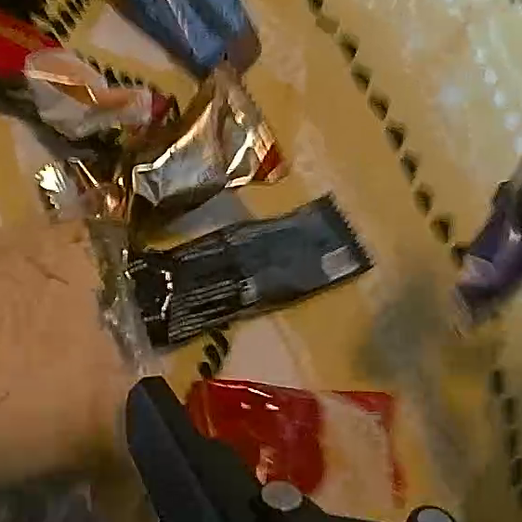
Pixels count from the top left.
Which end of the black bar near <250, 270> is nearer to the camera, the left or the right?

Left

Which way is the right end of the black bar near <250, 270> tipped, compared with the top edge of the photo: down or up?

Up

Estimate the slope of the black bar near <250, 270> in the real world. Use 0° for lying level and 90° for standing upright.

1 degree

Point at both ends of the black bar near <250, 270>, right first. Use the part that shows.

<362, 229> and <135, 309>

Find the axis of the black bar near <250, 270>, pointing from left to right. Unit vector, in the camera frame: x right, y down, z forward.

(0.65, -0.21, 0.73)

